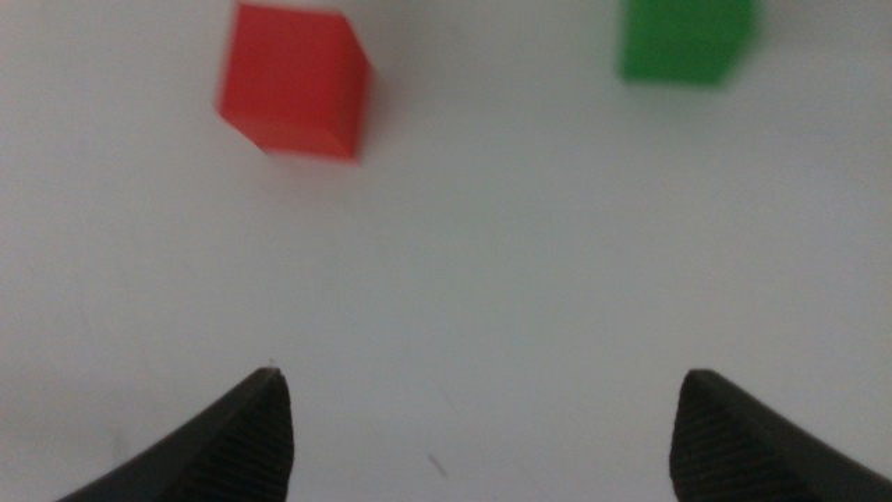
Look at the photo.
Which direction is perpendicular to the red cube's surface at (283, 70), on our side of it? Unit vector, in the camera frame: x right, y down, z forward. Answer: x=-0.04, y=-0.02, z=-1.00
